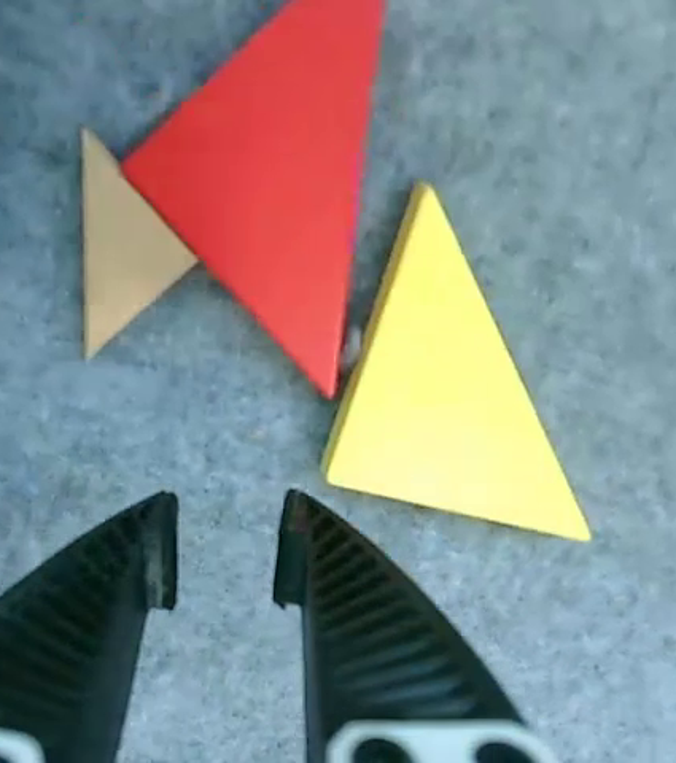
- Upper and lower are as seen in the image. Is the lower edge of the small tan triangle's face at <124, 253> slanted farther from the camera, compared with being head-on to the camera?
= Yes.
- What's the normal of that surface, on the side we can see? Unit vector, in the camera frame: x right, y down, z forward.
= (0.17, 0.35, -0.92)
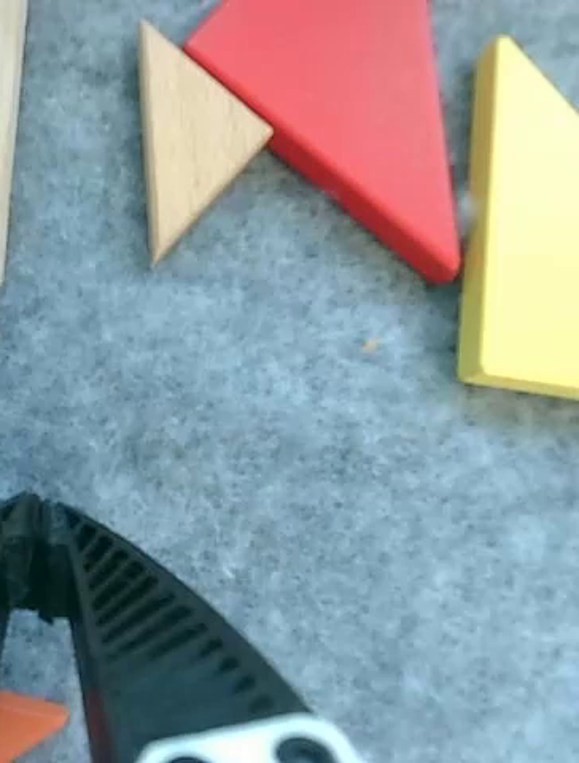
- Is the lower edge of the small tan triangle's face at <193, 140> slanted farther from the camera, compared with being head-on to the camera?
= No.
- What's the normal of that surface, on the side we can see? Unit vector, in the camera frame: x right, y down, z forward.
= (0.28, -0.12, -0.95)
